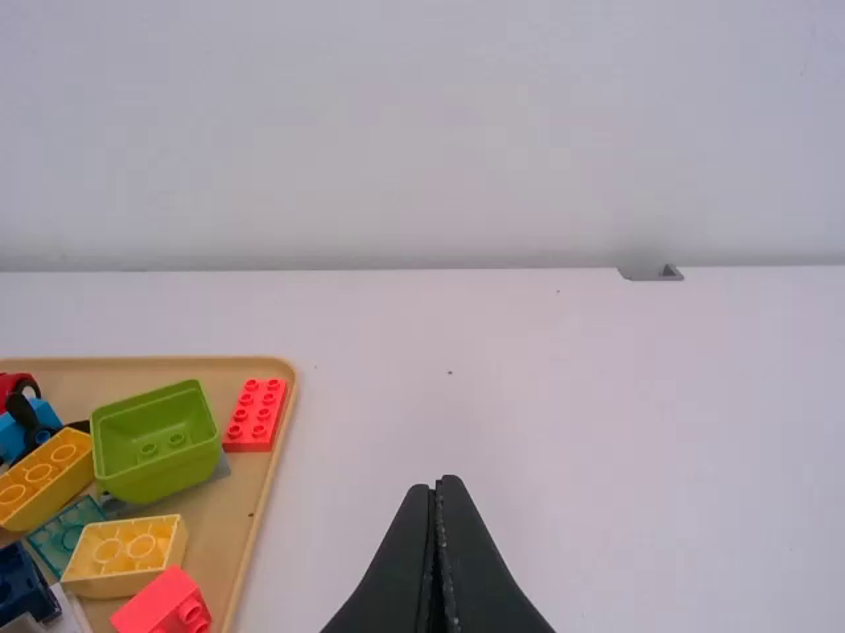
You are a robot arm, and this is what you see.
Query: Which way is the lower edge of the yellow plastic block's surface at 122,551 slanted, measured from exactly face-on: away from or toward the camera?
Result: toward
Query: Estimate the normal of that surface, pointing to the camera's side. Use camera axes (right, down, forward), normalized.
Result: x=0.06, y=-0.80, z=-0.60
